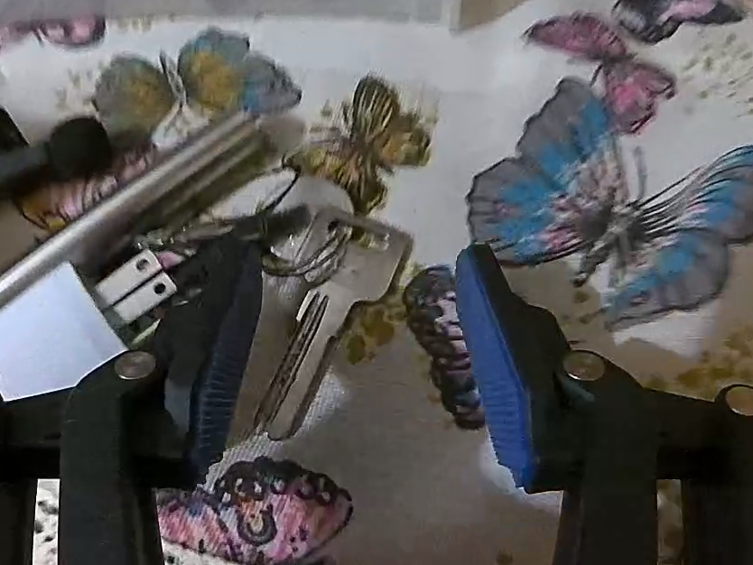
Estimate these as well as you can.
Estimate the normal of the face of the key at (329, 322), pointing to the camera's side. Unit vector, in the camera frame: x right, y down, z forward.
[-0.05, -0.45, -0.89]
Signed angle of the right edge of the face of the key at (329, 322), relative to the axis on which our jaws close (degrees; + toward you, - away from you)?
5
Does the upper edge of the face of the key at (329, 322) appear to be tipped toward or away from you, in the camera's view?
away
